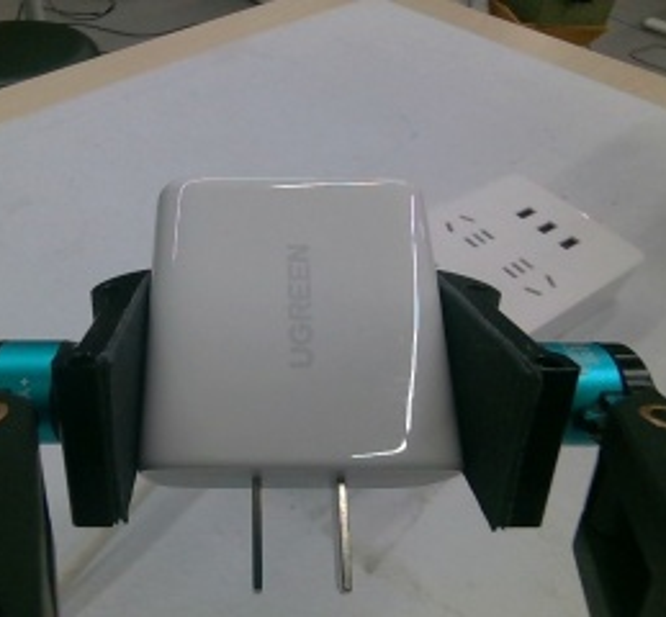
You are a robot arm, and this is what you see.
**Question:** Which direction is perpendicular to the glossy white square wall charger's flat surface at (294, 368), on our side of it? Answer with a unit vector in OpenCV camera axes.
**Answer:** [0.11, -0.34, -0.93]

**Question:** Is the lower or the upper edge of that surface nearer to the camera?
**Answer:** lower

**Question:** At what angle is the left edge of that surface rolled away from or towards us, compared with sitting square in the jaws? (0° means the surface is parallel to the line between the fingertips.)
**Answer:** away by 2 degrees

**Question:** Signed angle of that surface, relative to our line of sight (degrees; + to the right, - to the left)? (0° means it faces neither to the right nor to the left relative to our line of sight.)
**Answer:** 3

